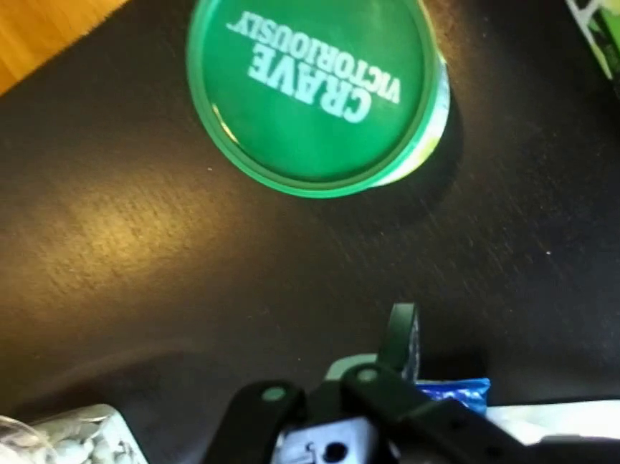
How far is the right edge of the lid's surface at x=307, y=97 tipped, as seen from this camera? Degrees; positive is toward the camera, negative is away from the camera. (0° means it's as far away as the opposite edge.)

18

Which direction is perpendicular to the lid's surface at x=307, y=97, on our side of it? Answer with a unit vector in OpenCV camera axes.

[-0.30, 0.11, -0.95]

